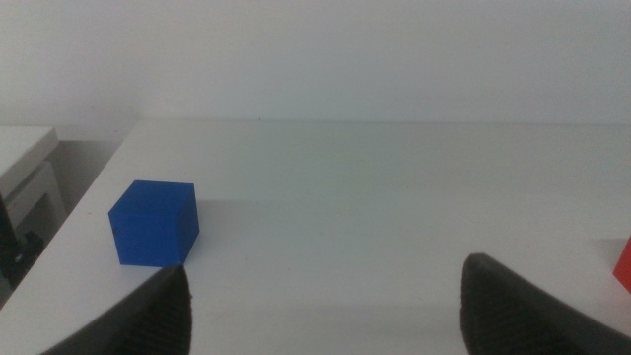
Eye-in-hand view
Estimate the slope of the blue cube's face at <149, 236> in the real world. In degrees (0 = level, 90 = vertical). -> 89°
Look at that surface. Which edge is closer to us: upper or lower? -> Upper
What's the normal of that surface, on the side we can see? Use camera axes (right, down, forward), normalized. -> [-0.06, 0.50, -0.86]
